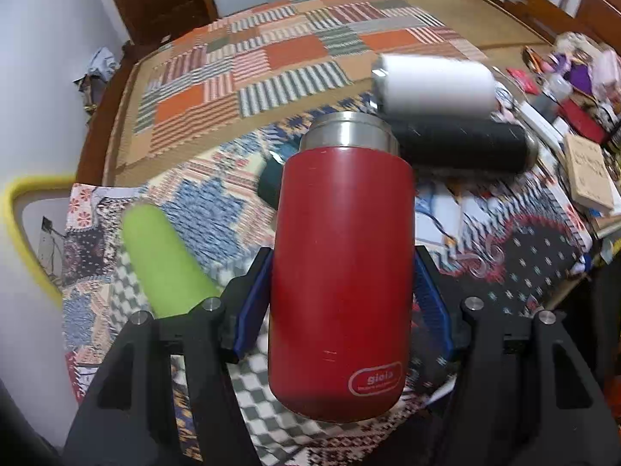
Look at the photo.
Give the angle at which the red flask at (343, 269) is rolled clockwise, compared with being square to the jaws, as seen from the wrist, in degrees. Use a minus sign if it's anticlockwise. 4
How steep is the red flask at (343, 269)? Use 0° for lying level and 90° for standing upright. 10°
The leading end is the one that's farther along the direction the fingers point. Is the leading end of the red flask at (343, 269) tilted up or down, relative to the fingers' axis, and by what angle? up by 55°
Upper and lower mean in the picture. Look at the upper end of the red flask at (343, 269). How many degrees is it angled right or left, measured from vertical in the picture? right by 3°
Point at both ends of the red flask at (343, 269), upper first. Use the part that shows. (352, 112) and (334, 422)
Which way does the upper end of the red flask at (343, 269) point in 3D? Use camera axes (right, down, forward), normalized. (0.09, -0.98, 0.16)
